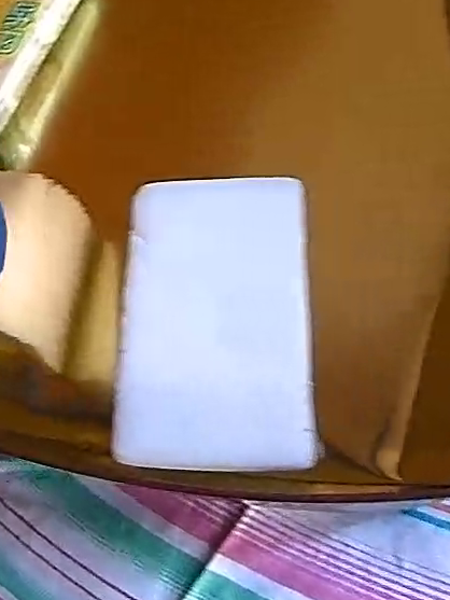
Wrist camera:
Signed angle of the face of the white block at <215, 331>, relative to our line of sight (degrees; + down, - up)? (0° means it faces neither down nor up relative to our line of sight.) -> -17
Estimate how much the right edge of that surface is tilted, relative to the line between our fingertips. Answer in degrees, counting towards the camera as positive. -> 4
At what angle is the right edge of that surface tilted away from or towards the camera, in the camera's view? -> 8 deg towards the camera
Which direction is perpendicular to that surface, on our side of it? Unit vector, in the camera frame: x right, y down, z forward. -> (-0.13, -0.34, -0.93)
